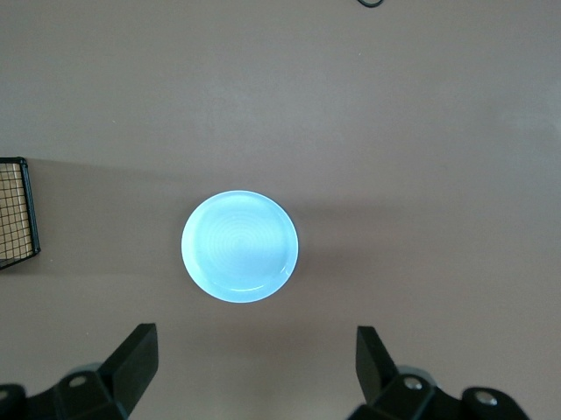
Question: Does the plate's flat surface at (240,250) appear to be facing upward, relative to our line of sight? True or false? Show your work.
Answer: Normal (right, down, forward): [0.01, 0.16, -0.99]
Result: false

